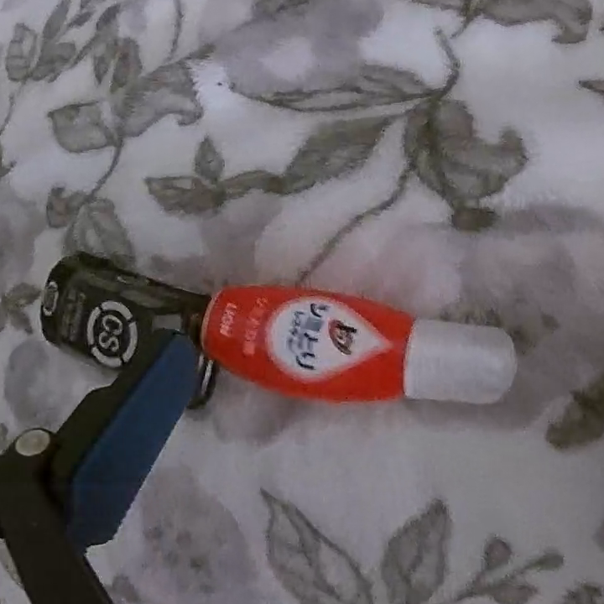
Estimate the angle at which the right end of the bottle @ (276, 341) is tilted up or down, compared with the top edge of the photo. Down by 10 deg.
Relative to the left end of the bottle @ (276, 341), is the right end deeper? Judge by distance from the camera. No.
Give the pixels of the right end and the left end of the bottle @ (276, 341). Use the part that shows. (514, 370) and (44, 285)
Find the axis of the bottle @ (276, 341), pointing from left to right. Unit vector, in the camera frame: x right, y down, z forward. (0.94, 0.13, -0.32)
